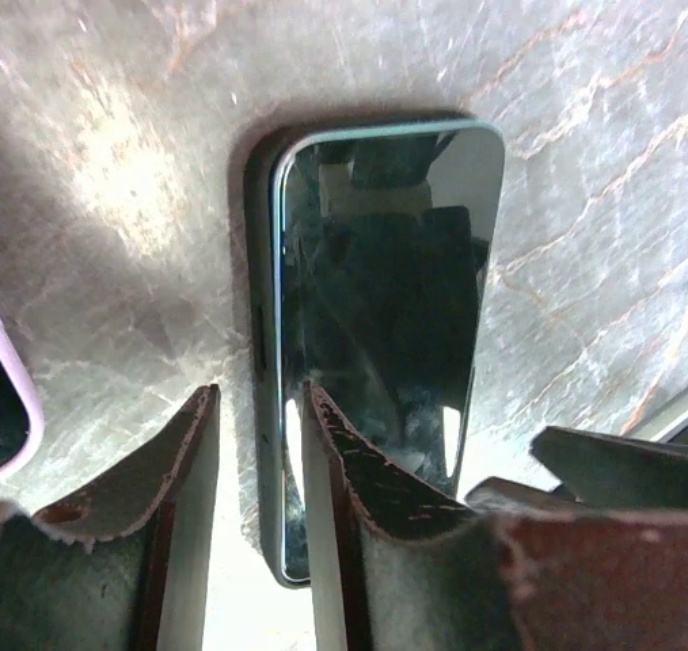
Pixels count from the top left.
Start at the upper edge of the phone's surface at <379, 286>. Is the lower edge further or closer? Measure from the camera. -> further
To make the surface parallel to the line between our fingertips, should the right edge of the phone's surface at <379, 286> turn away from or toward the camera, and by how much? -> turn it toward the camera by 24 degrees
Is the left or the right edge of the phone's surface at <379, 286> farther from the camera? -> right
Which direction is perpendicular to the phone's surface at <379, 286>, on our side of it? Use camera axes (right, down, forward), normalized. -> [0.51, 0.41, -0.76]
